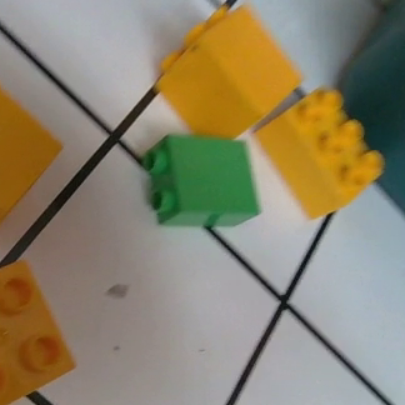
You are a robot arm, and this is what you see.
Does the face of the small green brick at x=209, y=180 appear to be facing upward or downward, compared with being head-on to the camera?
upward
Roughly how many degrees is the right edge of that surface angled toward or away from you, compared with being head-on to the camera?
41 degrees away from me
